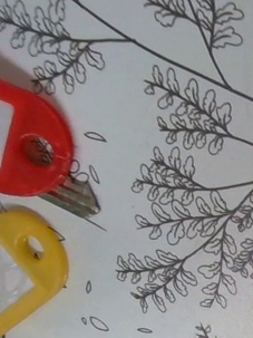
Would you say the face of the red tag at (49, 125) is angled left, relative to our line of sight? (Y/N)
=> Y
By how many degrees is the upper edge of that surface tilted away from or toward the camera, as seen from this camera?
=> Toward the camera by 3°
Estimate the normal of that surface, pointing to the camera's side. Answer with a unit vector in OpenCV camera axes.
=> (-0.44, 0.10, -0.89)
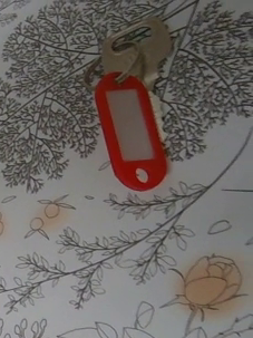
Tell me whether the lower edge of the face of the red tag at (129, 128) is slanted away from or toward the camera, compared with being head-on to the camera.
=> Toward the camera
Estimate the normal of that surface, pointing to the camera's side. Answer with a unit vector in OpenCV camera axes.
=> (0.39, -0.37, -0.84)
